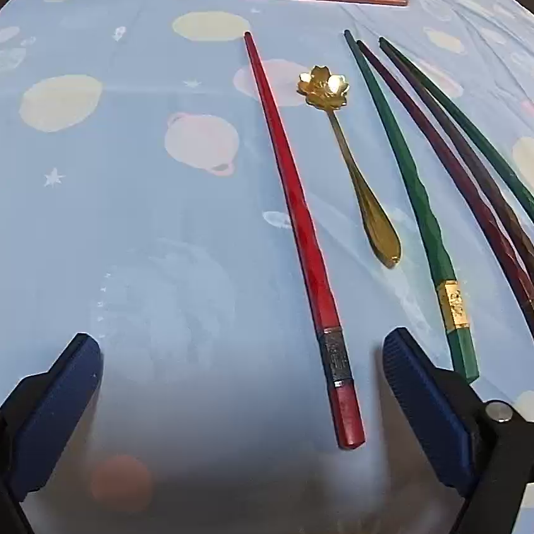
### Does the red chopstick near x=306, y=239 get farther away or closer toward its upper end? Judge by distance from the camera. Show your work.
Ends: upper x=245, y=32; lower x=353, y=449
Axis, lower to upper (right, down, forward): x=-0.16, y=-0.87, z=0.47
Result: farther away

